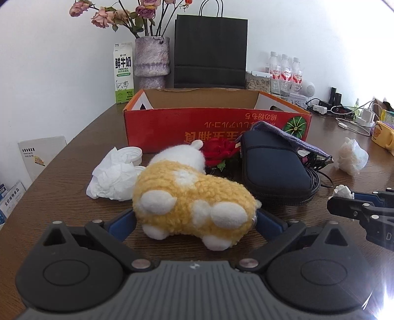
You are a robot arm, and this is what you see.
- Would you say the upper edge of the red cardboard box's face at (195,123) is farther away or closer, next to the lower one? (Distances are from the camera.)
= closer
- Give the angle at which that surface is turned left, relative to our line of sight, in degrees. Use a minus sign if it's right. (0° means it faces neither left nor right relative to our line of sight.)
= -9
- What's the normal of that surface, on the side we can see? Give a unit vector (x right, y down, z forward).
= [0.16, 0.54, -0.83]
